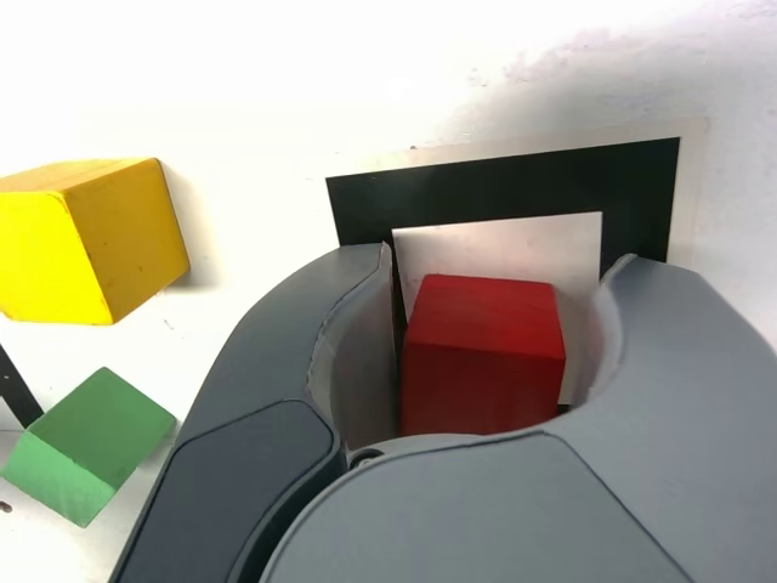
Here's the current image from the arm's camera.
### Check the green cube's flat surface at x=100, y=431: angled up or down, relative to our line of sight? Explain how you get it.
Normal (right, down, forward): [0.63, -0.63, -0.46]
Result: Up.

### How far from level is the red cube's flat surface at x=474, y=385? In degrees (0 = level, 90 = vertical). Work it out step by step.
Normal (right, down, forward): [-0.19, 0.41, -0.89]
Up: [-0.19, 0.46, -0.87]
Result: 3°.

